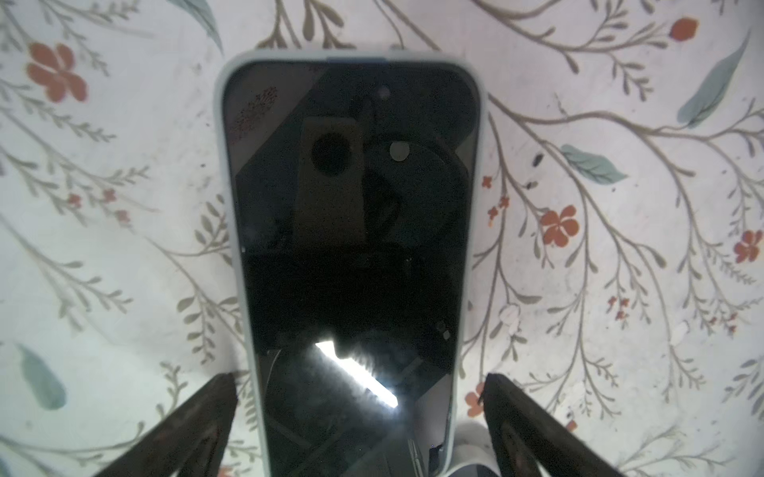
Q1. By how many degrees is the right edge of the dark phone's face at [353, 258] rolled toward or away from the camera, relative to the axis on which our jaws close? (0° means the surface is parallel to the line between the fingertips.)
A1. away by 4 degrees

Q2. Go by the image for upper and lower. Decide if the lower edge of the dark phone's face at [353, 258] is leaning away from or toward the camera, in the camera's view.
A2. away

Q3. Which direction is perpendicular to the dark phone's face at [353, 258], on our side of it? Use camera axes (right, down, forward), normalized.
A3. x=0.17, y=0.24, z=-0.96

